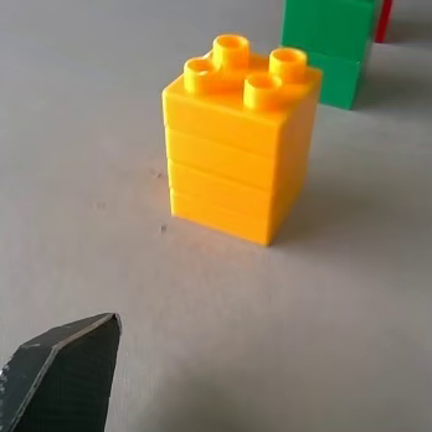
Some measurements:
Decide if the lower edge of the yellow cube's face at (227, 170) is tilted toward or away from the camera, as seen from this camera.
Away from the camera

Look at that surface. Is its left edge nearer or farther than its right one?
Farther

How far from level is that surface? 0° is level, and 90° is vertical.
85°

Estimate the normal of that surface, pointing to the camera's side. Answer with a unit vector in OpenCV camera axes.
(-0.44, 0.51, -0.74)

